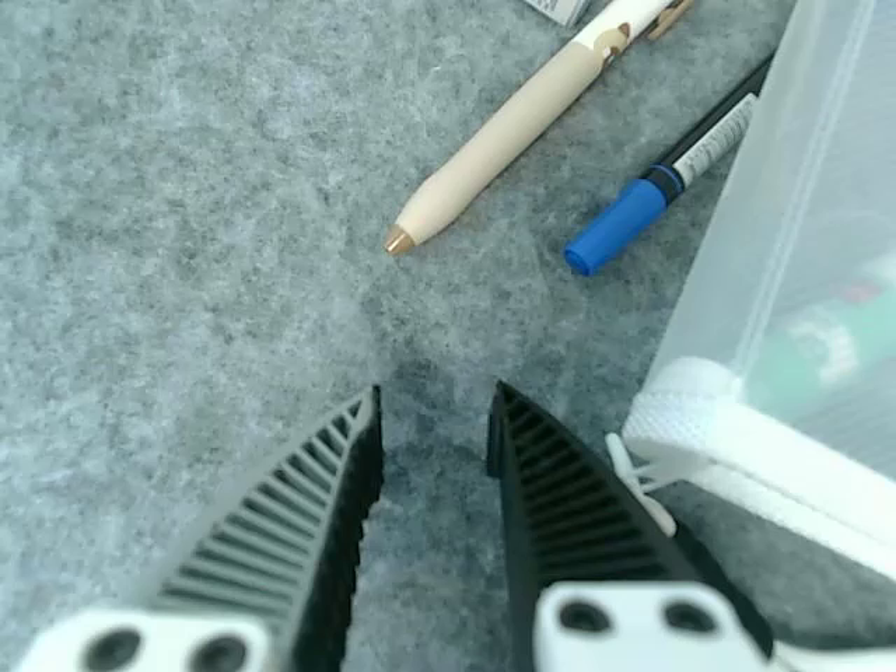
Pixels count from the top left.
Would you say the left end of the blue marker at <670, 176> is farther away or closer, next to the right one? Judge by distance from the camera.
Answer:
Closer.
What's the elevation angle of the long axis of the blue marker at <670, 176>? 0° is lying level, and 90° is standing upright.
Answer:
4 degrees.
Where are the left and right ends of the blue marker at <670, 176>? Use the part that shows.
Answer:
<573, 269> and <783, 67>
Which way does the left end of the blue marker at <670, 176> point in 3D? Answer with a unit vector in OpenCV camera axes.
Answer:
[-0.71, 0.67, -0.19]
